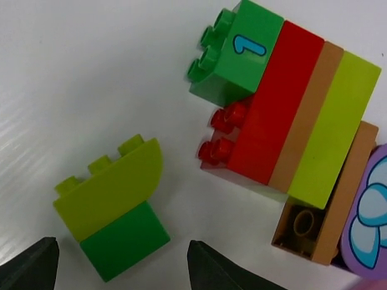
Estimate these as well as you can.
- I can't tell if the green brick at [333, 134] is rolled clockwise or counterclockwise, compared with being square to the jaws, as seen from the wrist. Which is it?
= clockwise
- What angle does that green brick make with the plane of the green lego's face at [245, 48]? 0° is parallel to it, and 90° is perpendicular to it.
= 1 deg
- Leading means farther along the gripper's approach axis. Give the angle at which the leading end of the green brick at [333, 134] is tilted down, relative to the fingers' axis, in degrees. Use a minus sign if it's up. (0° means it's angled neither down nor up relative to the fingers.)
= -44
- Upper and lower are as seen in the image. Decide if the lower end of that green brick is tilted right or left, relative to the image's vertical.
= left
